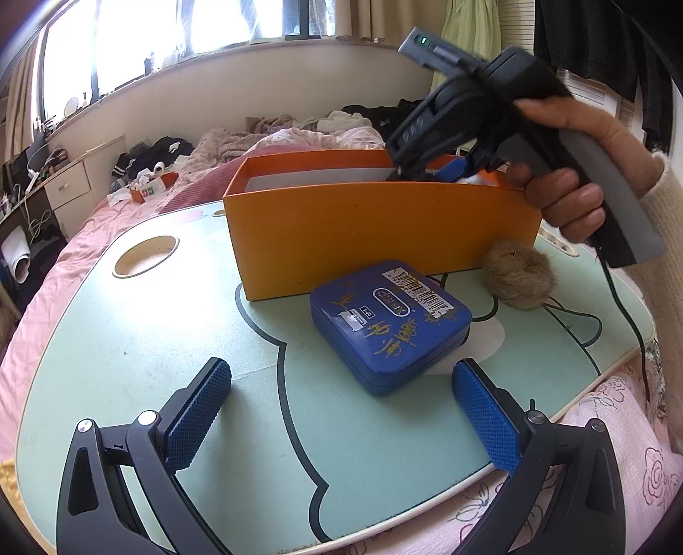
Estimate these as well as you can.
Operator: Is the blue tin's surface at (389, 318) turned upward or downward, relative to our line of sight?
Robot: Up.
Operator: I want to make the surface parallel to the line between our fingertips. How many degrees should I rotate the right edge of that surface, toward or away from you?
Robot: Turn it away from me by 1°.
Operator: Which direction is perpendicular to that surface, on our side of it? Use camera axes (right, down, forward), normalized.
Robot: x=0.00, y=-0.78, z=-0.62
